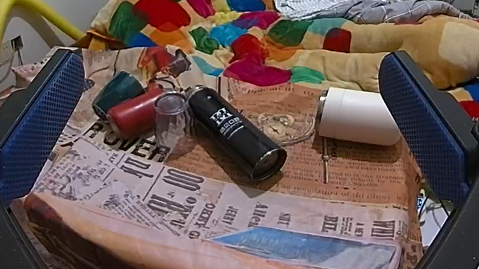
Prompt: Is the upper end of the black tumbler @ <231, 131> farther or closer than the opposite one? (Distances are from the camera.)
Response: farther

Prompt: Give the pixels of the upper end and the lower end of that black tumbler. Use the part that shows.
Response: <190, 87> and <274, 174>

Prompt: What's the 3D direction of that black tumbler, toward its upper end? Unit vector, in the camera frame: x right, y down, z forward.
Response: (-0.57, -0.61, 0.54)

